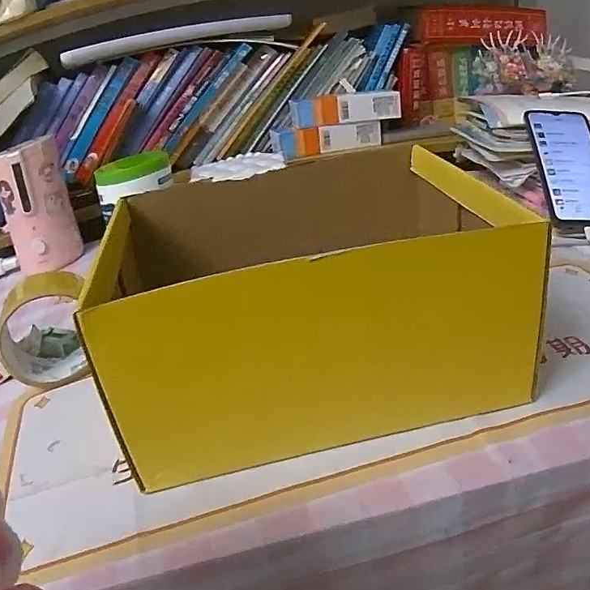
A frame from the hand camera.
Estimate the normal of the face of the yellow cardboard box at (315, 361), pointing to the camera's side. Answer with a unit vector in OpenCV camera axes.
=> (0.17, 0.41, -0.90)
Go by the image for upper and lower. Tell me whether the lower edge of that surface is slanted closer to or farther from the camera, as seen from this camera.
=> farther
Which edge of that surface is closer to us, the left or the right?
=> left
